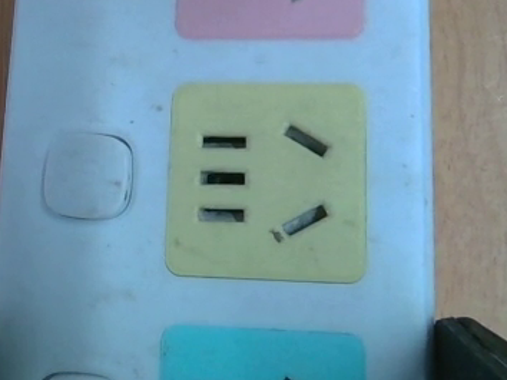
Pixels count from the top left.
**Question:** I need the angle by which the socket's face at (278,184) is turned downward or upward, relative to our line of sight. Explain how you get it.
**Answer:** Normal (right, down, forward): [-0.01, -0.08, -1.00]
Result: Up by 5 deg

